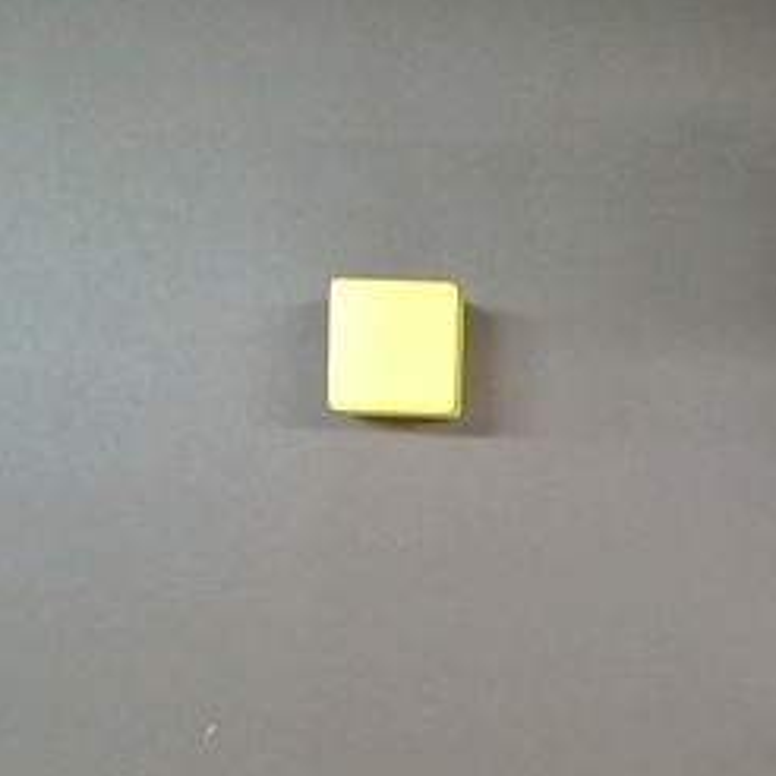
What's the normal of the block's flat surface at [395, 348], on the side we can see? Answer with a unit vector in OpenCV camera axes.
(-0.10, -0.07, -0.99)

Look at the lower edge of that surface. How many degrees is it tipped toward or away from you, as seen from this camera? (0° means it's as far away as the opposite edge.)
6 degrees toward

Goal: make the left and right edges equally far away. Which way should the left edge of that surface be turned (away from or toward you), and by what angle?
turn it 5 degrees toward me

